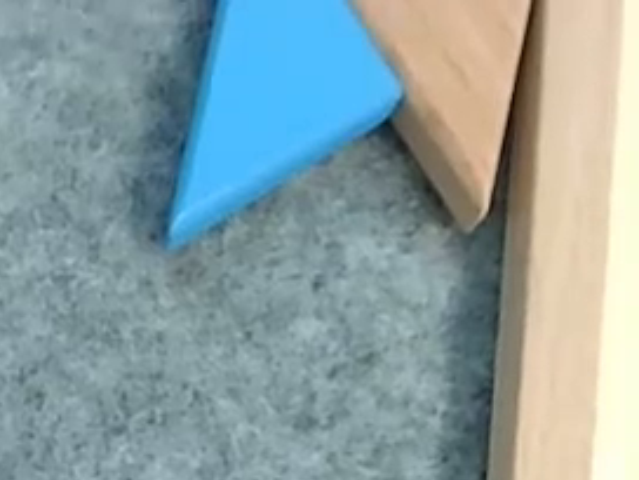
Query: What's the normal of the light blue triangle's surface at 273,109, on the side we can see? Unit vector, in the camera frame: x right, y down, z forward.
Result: (0.23, -0.30, -0.93)
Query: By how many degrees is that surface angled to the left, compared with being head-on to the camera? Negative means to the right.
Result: -11
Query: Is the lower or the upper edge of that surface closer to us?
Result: the lower edge
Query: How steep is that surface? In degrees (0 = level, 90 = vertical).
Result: 1 degree
